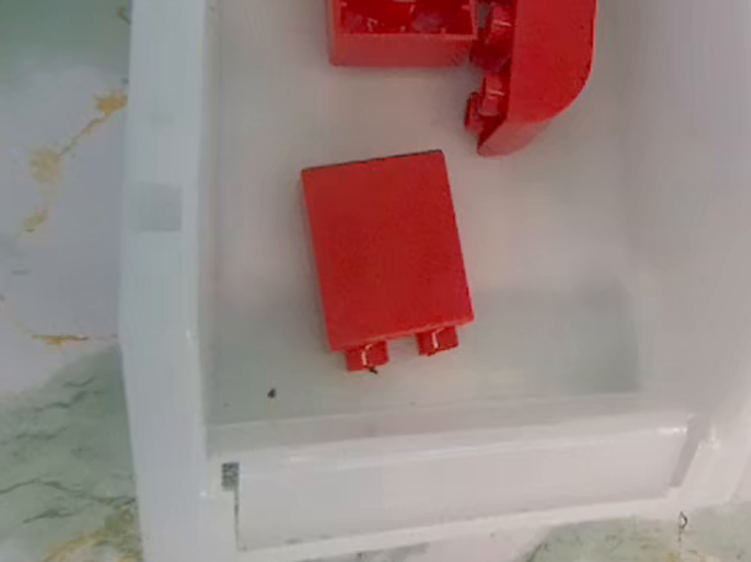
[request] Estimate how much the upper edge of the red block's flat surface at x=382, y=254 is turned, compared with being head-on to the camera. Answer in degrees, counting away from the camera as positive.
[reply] 8
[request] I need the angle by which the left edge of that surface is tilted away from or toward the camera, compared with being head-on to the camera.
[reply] Toward by 6 degrees.
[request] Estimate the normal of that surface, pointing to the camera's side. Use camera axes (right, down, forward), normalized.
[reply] [0.09, -0.12, -0.99]
